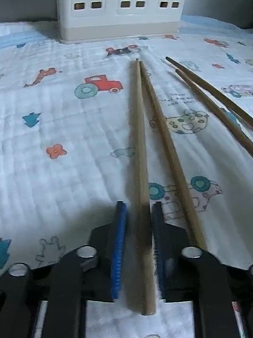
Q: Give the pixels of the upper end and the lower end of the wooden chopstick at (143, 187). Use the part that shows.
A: (136, 58) and (149, 315)
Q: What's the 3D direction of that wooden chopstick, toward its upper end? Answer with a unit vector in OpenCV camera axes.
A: [0.00, -0.81, 0.58]
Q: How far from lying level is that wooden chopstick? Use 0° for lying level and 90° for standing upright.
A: 0 degrees
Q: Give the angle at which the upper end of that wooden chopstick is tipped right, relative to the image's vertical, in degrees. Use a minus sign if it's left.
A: -3
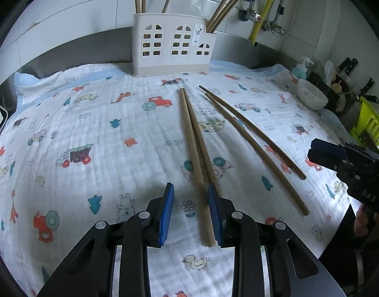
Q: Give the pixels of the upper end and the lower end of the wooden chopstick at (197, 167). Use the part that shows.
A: (181, 88) and (212, 246)
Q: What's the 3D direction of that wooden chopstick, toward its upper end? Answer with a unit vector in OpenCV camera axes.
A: [-0.14, -0.78, 0.61]
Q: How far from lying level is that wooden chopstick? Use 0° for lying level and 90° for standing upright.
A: 1 degree
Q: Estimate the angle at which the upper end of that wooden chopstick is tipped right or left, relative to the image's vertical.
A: Left by 11 degrees
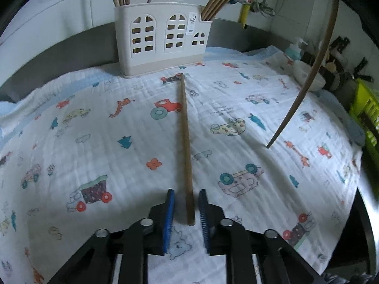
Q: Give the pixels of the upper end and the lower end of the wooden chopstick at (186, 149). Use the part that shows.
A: (182, 73) and (191, 225)
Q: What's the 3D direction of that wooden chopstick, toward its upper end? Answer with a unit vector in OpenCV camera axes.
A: [-0.06, -0.79, 0.60]
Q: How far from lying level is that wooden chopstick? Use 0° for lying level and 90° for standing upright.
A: 1 degree
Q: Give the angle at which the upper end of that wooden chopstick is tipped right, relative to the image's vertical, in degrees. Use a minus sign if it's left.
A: -3
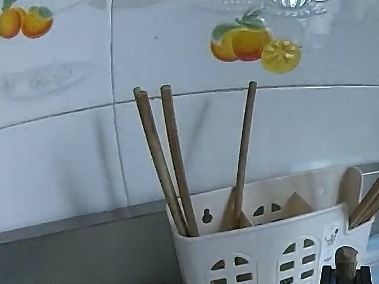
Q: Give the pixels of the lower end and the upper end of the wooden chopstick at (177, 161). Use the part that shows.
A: (195, 236) and (165, 84)
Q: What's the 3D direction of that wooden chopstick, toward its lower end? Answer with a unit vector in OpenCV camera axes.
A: [0.16, 0.91, 0.39]
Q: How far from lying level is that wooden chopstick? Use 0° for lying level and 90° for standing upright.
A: 84 degrees
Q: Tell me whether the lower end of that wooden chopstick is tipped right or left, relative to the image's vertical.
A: Right
